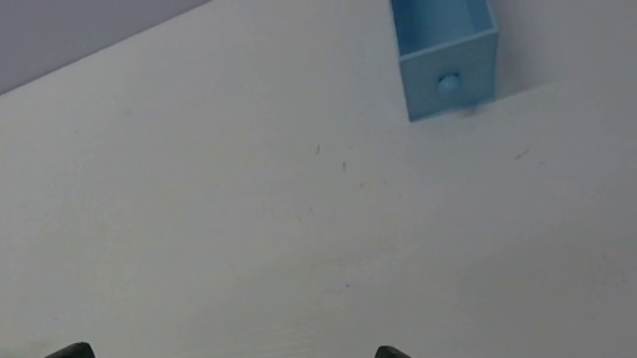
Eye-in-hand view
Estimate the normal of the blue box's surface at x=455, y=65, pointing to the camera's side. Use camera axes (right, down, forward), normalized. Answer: [0.03, 0.80, -0.61]
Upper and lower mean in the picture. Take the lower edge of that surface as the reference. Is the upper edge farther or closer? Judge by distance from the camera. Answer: Closer
